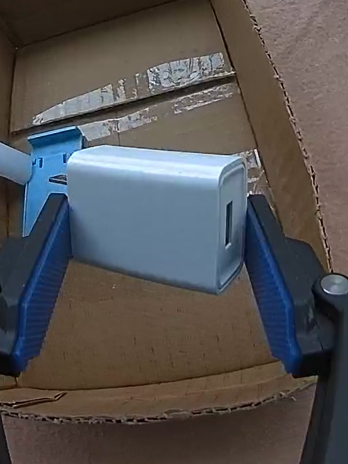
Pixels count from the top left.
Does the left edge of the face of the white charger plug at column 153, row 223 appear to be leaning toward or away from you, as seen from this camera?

away from me

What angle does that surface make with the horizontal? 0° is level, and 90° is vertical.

32°

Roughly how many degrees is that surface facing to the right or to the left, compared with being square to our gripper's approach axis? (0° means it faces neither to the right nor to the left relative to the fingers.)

to the left by 25°

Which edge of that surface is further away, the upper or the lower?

the lower edge

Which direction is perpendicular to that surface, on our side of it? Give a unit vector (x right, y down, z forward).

x=-0.36, y=0.29, z=-0.89

